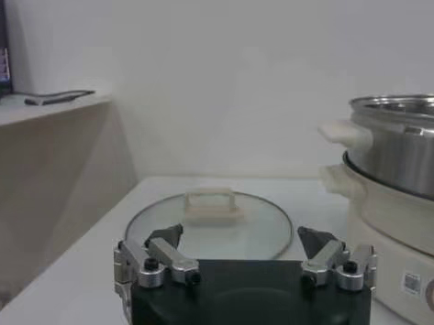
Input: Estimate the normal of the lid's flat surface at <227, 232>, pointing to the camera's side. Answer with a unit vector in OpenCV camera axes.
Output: [-0.05, -0.94, -0.34]
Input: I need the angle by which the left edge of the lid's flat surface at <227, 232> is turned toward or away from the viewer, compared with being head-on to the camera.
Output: 5° away
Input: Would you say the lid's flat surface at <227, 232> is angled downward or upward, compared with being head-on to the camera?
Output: up
